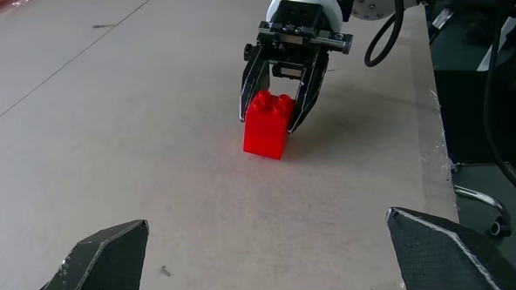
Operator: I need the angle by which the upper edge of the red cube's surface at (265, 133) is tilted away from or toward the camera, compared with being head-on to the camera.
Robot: 26 degrees toward
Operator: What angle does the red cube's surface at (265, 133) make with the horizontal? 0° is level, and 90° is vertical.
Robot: 81 degrees
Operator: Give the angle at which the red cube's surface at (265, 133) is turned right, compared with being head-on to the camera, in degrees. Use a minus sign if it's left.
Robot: -17
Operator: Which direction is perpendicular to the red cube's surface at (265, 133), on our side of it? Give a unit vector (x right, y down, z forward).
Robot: [-0.29, 0.45, -0.85]
